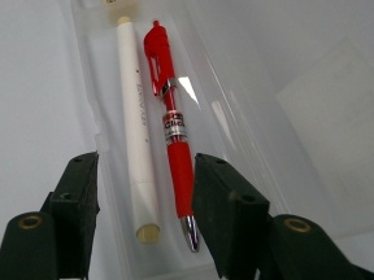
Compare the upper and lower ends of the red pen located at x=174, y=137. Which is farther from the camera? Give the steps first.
Ends: lower x=193, y=252; upper x=154, y=21
Axis, upper to lower (right, down, forward): (0.17, 0.88, -0.44)
Result: Upper
